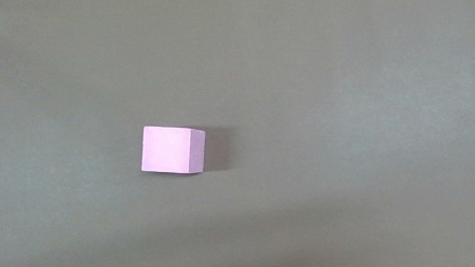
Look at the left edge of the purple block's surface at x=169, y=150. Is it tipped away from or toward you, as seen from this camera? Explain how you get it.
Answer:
Normal (right, down, forward): (-0.26, -0.05, -0.96)
Result: away from me
